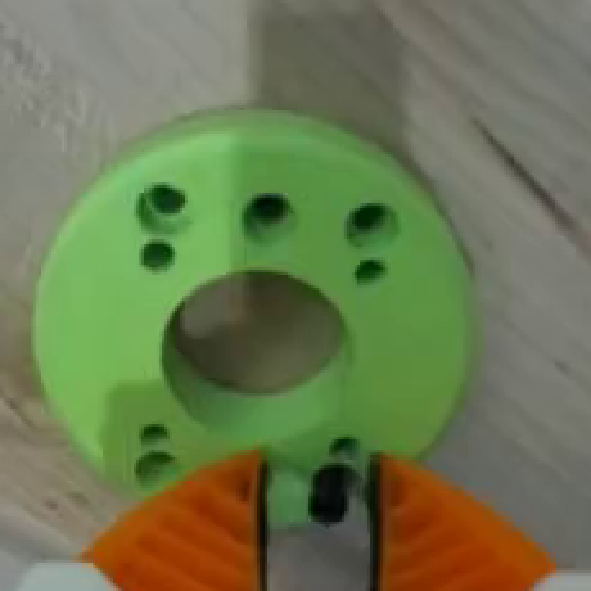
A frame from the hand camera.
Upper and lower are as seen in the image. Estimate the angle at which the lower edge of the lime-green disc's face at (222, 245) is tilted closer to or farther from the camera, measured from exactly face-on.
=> 21° farther
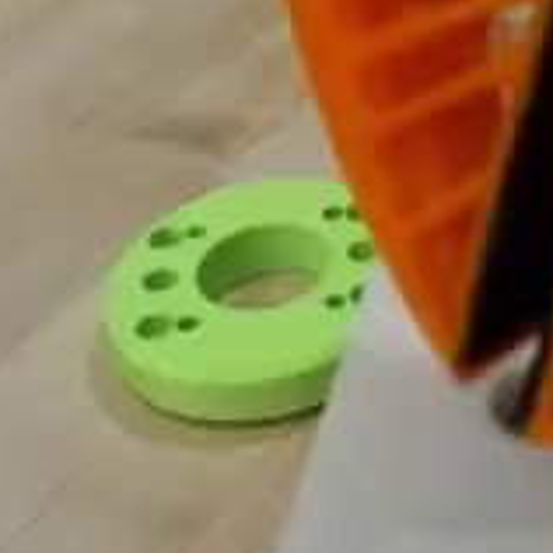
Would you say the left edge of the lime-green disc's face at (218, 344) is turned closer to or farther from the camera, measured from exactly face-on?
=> farther
